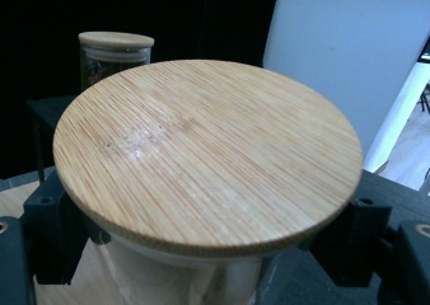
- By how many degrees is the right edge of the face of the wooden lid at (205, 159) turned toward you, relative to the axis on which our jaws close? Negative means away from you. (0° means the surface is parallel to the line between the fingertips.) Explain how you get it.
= Normal (right, down, forward): (0.11, -0.75, -0.66)
Line between the fingertips: (0.98, 0.01, 0.18)
Result: 1
